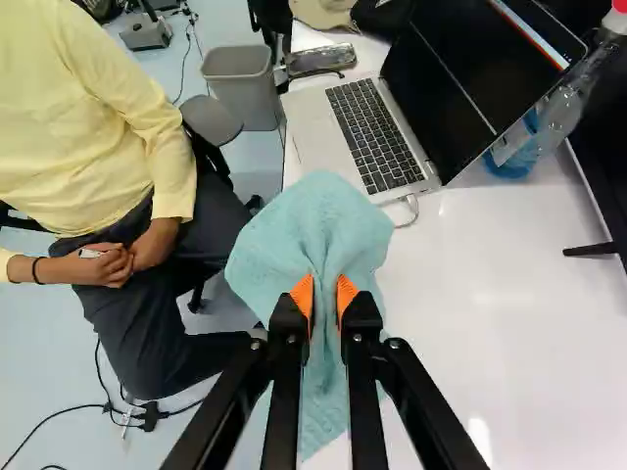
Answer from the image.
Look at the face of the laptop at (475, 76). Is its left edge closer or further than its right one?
Further
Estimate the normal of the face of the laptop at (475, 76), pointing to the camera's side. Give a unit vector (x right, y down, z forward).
x=-0.93, y=0.12, z=-0.34
